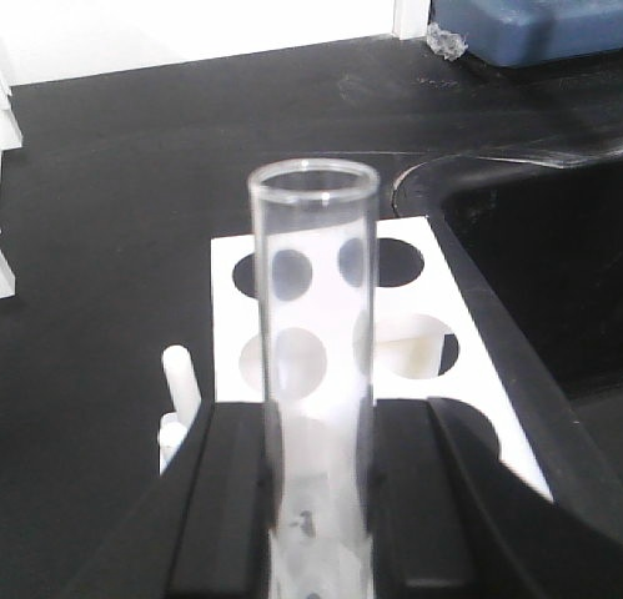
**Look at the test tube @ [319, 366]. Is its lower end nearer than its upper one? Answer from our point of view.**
no

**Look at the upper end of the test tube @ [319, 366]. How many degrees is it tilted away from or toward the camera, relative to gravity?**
away by 25 degrees

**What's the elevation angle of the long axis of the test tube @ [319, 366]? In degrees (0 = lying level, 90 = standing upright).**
65 degrees

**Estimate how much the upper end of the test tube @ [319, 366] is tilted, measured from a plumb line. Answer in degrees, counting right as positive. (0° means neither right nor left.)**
1

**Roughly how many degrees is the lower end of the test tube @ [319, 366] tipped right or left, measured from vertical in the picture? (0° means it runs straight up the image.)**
right by 1 degree

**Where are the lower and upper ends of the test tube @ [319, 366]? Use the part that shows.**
[323, 598] and [315, 159]

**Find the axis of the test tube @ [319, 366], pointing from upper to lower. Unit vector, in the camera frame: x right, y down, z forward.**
x=0.02, y=0.93, z=0.37

